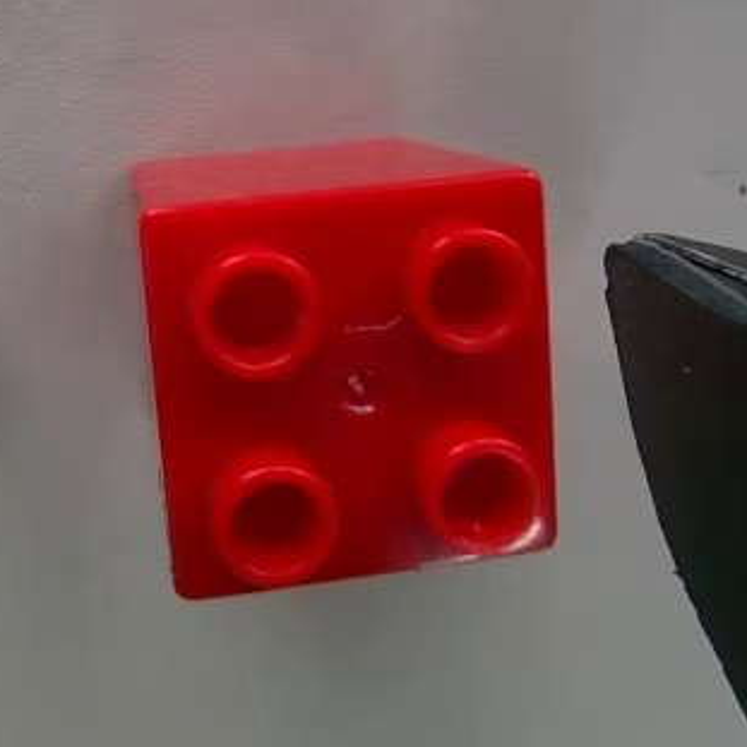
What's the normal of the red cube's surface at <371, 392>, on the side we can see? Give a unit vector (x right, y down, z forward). (0.29, 0.27, -0.92)
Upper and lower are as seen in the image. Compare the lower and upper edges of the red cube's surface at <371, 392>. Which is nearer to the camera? upper
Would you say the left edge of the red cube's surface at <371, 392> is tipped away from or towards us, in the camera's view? towards
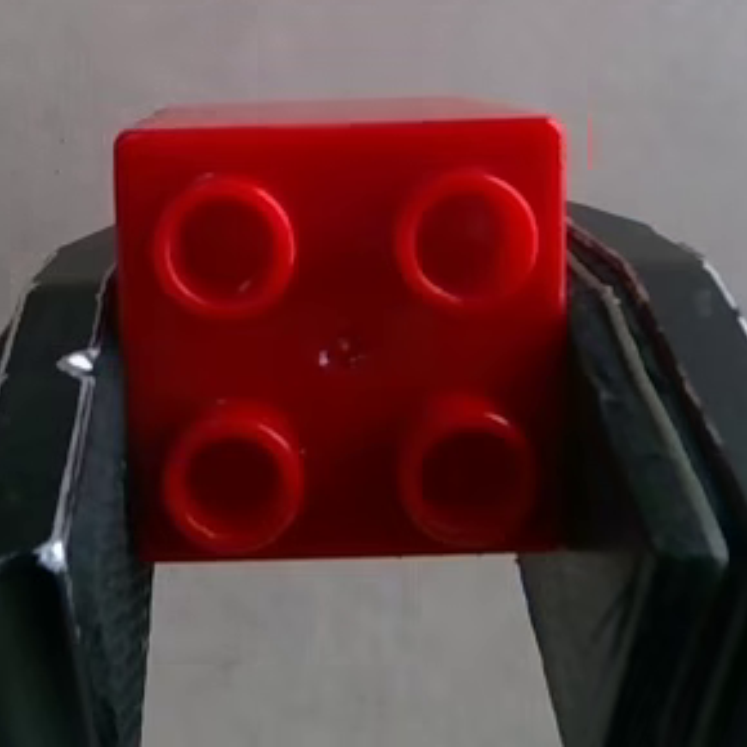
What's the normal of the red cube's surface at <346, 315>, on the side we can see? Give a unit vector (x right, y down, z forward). (0.09, 0.23, -0.97)
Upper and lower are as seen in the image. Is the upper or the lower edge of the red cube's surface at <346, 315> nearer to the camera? upper
